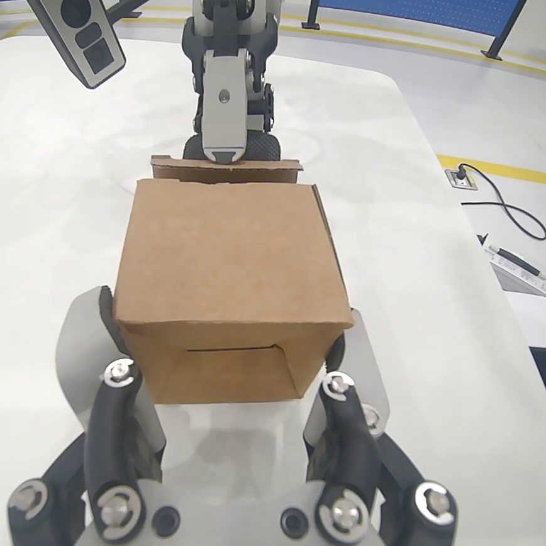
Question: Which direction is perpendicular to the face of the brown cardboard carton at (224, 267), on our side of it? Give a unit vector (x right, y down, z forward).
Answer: (0.14, -0.65, -0.75)

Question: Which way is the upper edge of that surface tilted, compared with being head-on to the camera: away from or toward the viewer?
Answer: away

